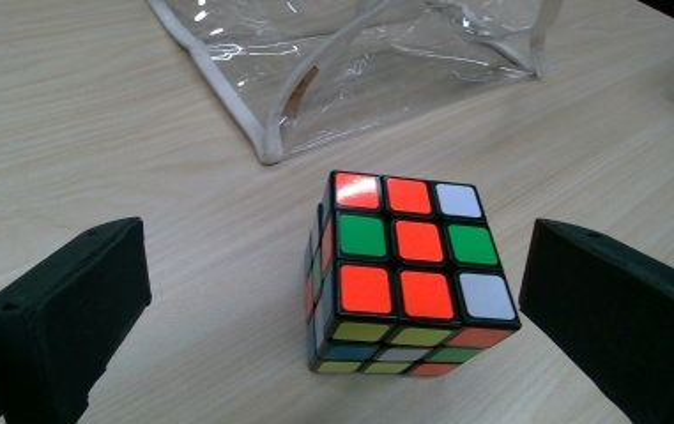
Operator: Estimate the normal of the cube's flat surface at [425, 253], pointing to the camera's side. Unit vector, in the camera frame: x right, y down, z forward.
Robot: (0.19, -0.58, -0.79)
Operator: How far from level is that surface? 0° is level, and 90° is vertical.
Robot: 1 degree.
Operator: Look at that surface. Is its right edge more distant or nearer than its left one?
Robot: More distant.
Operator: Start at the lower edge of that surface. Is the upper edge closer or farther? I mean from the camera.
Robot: Farther.
